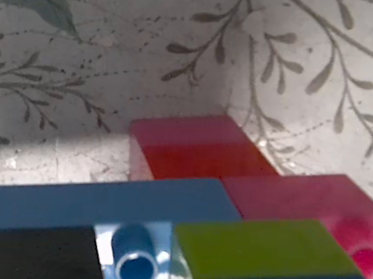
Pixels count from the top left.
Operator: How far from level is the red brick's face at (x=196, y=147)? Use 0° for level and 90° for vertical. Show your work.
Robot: Normal (right, down, forward): [0.03, -0.92, -0.39]
Up: [0.27, 0.38, -0.89]
Result: 89°
